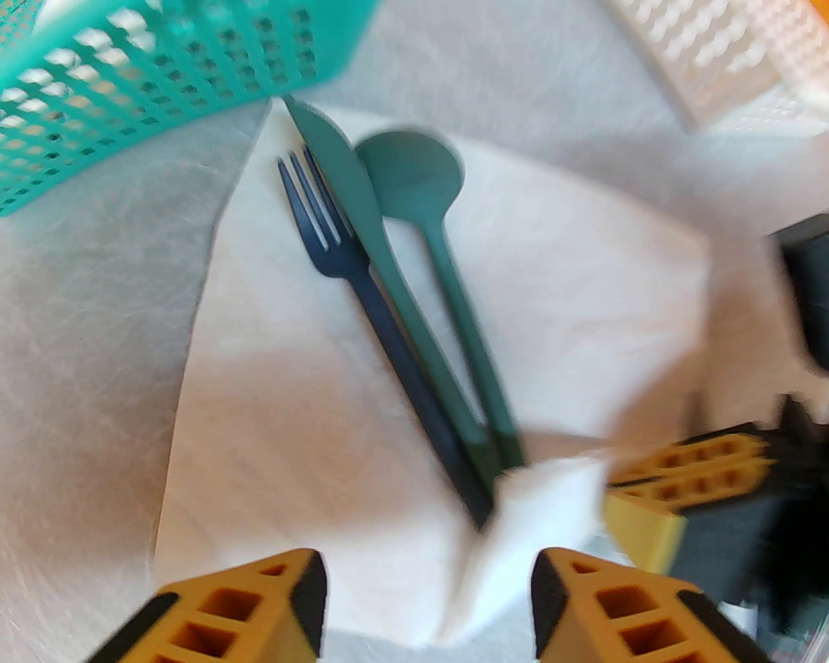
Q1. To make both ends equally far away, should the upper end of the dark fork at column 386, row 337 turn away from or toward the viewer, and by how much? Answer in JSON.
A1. {"turn": "toward", "degrees": 5}

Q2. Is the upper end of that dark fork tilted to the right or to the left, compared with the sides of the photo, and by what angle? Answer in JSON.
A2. {"direction": "left", "degrees": 30}

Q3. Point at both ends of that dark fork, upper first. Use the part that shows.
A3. column 285, row 154 and column 493, row 520

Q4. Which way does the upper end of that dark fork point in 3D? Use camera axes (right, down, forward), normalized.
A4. [-0.50, -0.87, 0.05]

